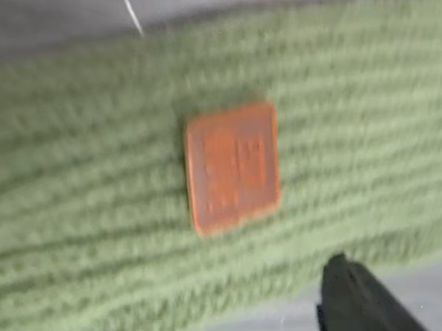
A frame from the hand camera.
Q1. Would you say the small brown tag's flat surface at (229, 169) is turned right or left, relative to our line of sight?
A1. Right.

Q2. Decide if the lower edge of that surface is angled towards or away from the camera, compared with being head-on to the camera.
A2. Away.

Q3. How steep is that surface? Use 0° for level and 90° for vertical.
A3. 2°.

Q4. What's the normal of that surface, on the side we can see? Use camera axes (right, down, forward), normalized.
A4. (0.54, 0.41, -0.73)

